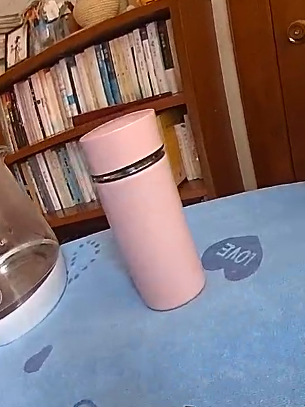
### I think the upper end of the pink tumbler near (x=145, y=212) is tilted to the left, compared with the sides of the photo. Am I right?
yes

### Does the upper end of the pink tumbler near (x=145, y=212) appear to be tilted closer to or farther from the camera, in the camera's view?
closer

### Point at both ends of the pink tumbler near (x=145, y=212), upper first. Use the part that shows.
(x=115, y=118) and (x=182, y=304)

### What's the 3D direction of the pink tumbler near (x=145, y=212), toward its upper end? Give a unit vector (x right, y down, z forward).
[-0.33, -0.88, -0.34]

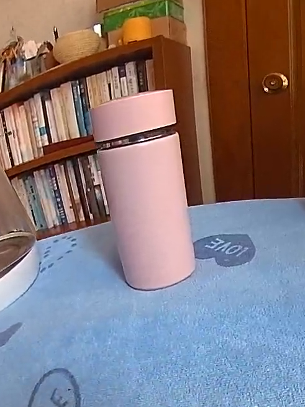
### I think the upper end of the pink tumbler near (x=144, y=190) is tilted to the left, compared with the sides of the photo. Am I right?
yes

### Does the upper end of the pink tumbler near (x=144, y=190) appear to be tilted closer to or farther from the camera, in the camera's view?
closer

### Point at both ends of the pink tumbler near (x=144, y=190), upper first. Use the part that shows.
(x=130, y=95) and (x=163, y=287)

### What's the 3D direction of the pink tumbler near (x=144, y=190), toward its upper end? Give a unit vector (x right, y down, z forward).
[-0.19, -0.94, -0.28]

